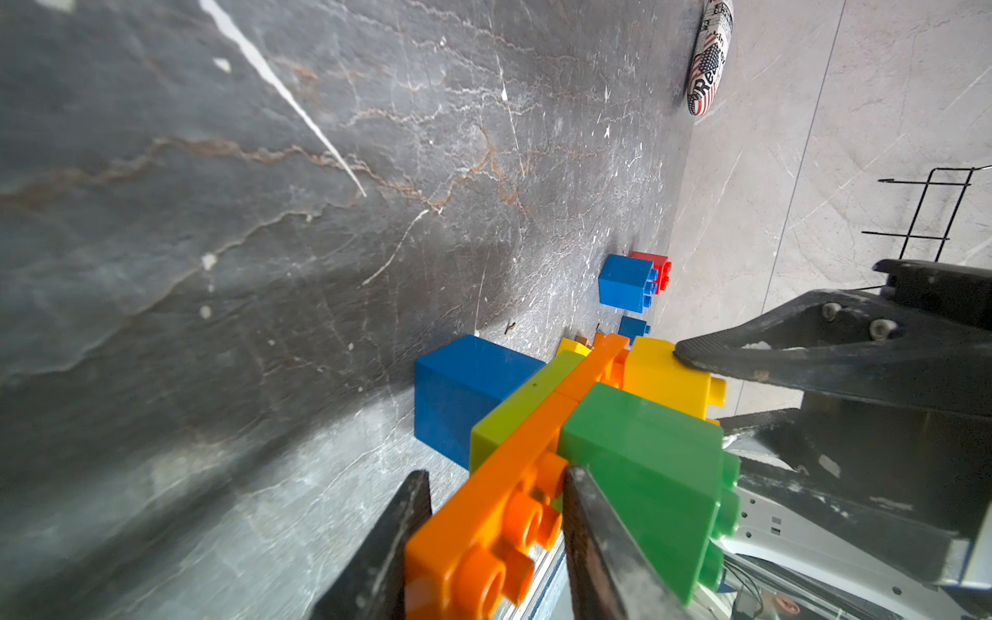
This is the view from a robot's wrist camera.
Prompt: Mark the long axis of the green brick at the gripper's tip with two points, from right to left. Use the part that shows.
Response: column 578, row 350 and column 461, row 460

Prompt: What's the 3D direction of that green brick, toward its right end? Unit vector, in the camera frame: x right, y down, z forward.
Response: [0.61, -0.30, 0.74]

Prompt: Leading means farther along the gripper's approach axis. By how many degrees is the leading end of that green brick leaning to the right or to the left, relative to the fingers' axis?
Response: To the right by 38°

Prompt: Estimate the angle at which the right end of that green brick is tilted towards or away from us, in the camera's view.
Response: Away from us by 45°

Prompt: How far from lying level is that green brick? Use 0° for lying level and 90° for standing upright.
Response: 4°

